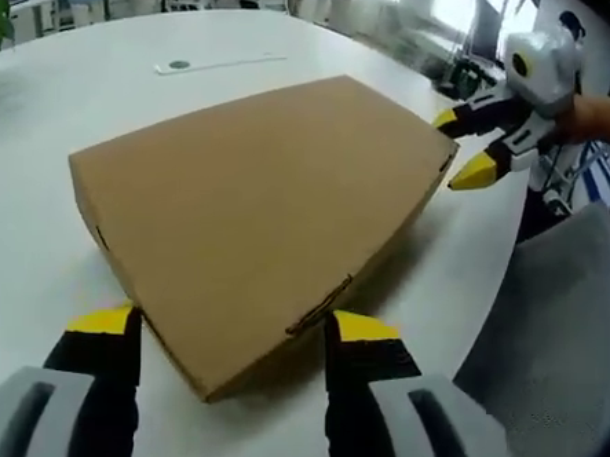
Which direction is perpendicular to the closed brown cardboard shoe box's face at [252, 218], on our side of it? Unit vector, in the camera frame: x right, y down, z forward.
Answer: [0.27, -0.60, -0.75]
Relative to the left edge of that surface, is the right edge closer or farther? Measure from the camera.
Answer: Farther
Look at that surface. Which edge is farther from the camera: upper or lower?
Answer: Upper
